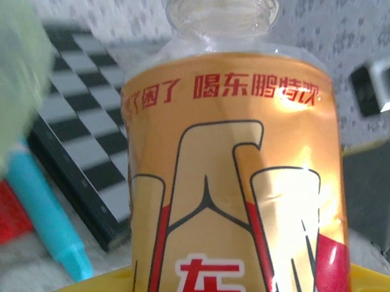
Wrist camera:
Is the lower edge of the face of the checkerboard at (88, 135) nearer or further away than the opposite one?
Nearer
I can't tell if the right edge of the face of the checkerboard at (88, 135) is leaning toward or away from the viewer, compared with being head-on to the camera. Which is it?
Away
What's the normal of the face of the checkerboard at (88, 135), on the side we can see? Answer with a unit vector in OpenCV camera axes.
[0.40, -0.61, -0.68]
